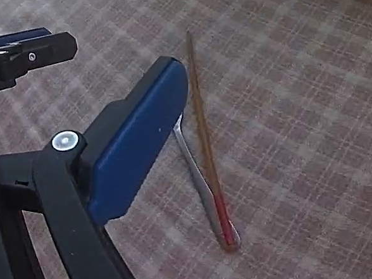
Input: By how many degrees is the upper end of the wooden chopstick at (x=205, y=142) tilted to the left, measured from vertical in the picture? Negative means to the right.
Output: 12
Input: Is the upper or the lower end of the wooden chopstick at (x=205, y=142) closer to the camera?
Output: Lower.
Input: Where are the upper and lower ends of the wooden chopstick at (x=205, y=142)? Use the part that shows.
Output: (x=187, y=31) and (x=233, y=250)
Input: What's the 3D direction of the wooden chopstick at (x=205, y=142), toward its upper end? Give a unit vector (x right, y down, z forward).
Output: [-0.11, -0.89, 0.44]
